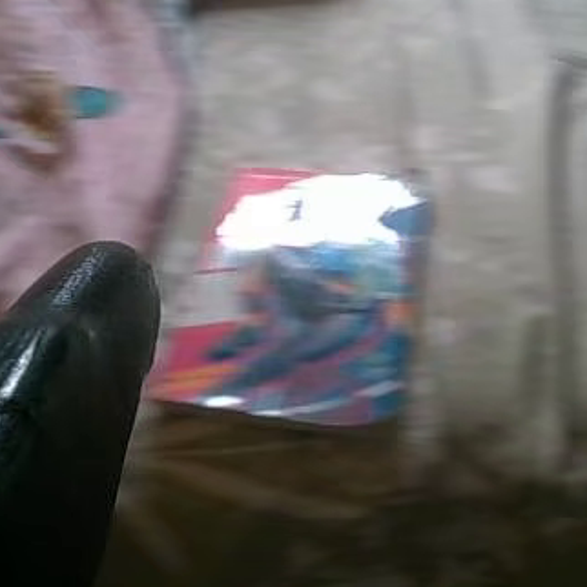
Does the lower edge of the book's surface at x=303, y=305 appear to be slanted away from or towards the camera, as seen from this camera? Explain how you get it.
Normal (right, down, forward): (-0.13, -0.63, -0.77)
Result: Towards
